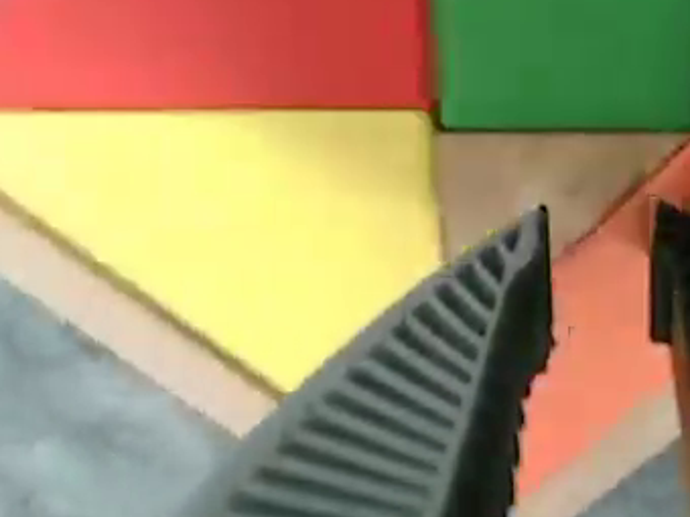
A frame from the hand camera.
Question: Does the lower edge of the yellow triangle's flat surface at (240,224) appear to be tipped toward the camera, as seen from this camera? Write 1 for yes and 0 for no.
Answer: 0

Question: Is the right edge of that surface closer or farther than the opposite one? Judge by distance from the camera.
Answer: closer

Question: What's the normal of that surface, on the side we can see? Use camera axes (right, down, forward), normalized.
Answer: (-0.26, 0.54, -0.80)

